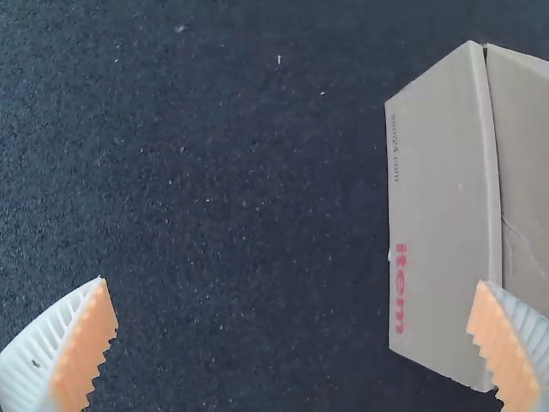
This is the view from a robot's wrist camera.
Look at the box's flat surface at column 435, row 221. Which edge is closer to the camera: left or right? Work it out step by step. Normal (right, down, forward): (-0.98, 0.05, -0.18)
Result: right
